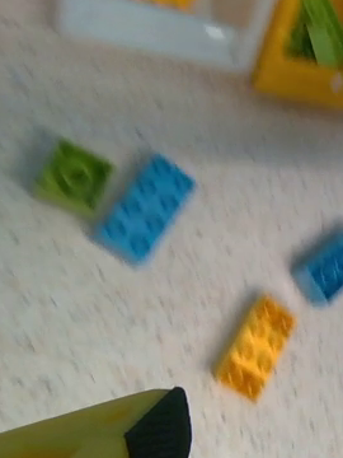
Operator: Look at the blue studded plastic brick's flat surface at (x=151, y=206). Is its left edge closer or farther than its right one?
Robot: closer
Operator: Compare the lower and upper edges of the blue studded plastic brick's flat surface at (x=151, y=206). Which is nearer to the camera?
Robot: lower
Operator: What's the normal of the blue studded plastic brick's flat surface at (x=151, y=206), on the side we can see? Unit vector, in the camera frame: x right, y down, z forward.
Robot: (0.31, -0.23, -0.92)
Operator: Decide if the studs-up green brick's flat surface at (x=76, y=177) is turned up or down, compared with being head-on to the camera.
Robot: up
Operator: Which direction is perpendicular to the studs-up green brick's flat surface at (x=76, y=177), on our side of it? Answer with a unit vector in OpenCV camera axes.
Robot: (0.31, -0.13, -0.94)
